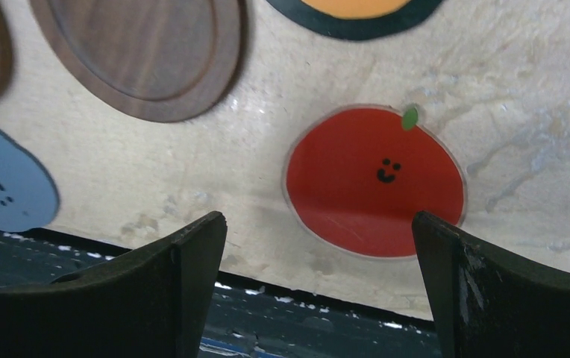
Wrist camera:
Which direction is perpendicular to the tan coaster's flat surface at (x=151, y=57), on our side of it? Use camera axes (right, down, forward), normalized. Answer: (-0.28, 0.43, -0.86)
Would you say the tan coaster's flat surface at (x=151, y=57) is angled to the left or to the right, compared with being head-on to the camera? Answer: left
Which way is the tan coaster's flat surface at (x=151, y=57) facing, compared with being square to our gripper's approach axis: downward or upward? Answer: up
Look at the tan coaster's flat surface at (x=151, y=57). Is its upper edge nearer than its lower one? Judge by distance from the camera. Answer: yes
